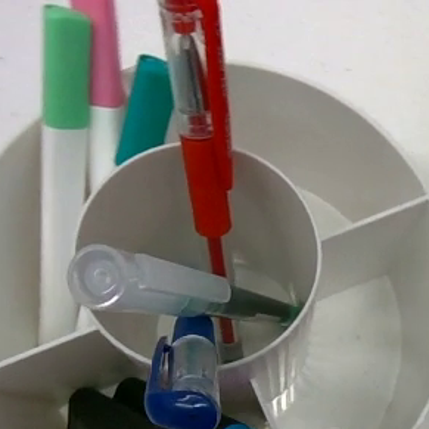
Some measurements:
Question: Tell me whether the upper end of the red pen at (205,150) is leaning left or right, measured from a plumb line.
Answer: right

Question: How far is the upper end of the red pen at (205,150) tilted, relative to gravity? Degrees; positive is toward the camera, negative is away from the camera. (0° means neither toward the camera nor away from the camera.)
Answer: -37

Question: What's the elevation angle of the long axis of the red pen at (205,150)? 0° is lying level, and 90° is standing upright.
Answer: 53°

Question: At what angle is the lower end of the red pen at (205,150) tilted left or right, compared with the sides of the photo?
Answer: right by 5°

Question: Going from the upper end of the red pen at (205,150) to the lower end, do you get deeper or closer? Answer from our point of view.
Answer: deeper

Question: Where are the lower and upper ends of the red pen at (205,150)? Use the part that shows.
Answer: (218,280) and (191,0)

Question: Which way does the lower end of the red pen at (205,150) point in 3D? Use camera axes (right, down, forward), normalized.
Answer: (0.06, 0.88, 0.46)

